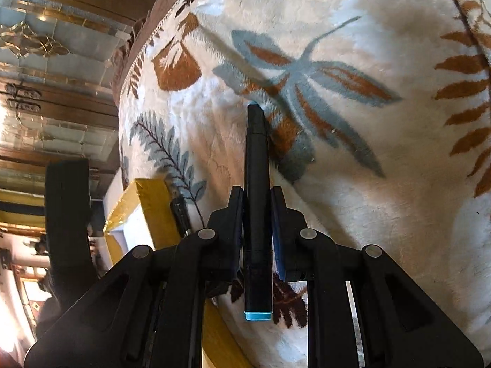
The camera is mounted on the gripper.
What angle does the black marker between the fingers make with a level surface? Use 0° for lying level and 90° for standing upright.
22°
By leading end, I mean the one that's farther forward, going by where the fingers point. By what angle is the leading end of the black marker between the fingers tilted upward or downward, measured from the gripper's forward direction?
41° up
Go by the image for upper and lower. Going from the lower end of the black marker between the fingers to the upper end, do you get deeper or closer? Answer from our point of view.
deeper
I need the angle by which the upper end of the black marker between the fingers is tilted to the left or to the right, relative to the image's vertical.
0°
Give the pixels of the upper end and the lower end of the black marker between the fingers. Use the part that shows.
(257, 104) and (258, 320)
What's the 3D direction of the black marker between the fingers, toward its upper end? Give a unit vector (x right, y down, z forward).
x=0.02, y=-0.92, z=0.40
